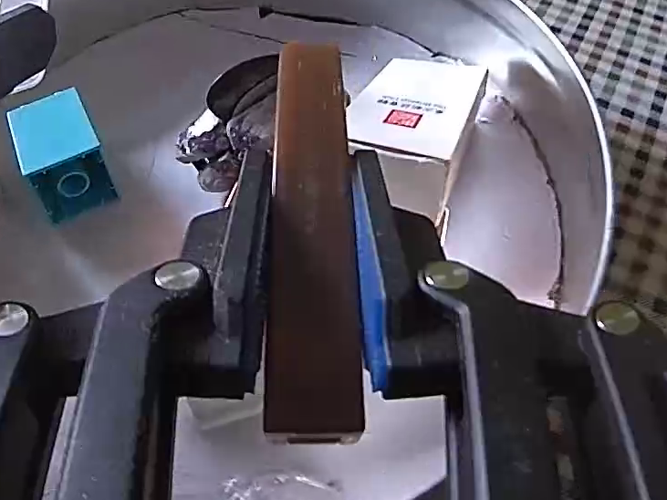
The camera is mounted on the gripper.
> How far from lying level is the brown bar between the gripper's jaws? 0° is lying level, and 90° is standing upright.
7 deg
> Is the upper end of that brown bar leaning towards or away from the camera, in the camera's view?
Away
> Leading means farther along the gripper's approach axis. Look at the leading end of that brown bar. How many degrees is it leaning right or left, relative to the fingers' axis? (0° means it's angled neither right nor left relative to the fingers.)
0 deg
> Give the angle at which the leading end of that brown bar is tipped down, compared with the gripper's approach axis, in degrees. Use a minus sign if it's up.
-26
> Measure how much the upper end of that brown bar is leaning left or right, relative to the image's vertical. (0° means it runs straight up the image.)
1 deg left
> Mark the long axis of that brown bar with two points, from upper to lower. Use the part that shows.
(310, 44) and (316, 442)
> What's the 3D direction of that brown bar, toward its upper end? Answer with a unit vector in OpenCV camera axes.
x=-0.03, y=-0.90, z=0.44
